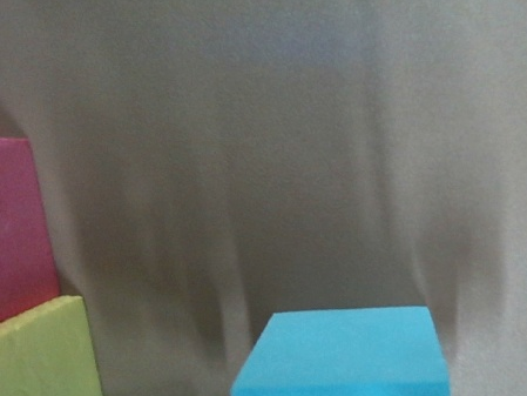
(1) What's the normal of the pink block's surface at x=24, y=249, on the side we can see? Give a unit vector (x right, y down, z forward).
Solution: x=0.96, y=-0.12, z=-0.26
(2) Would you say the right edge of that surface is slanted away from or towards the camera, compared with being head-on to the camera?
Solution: away from the camera
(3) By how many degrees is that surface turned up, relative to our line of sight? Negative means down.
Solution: 9
